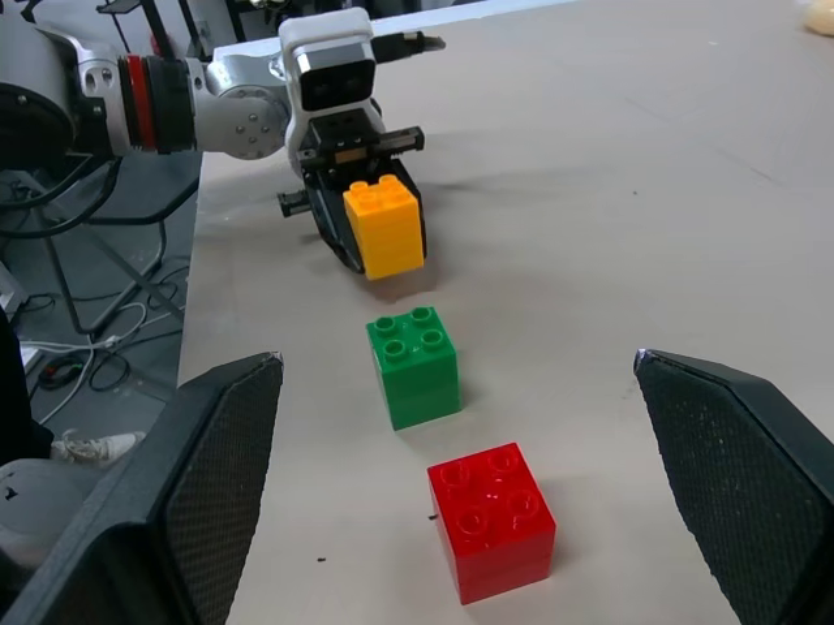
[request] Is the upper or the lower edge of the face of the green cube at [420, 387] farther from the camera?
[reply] Lower
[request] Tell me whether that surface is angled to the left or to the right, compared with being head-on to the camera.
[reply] Right
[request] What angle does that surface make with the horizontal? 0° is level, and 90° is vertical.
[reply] 89°
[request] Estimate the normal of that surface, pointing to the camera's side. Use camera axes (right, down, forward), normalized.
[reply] (0.27, 0.62, -0.73)
